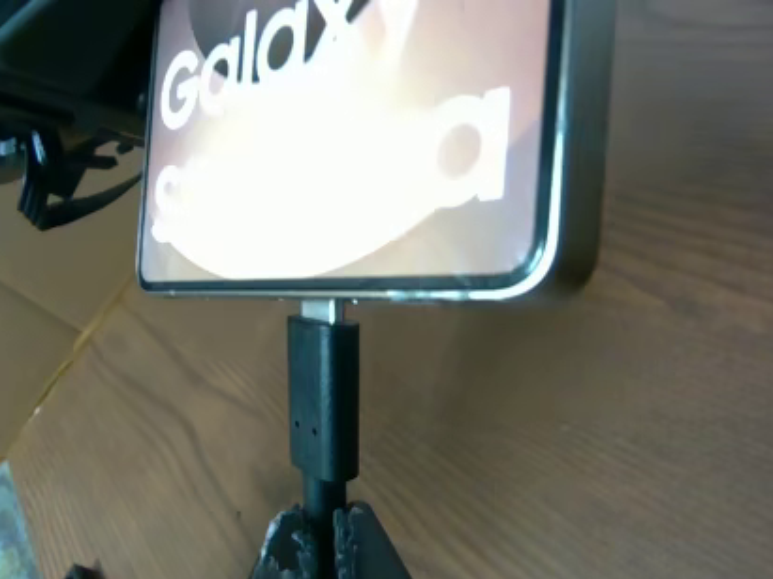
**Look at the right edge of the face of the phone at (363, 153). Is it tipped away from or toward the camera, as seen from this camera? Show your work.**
Normal (right, down, forward): [-0.63, -0.11, -0.77]
Result: toward

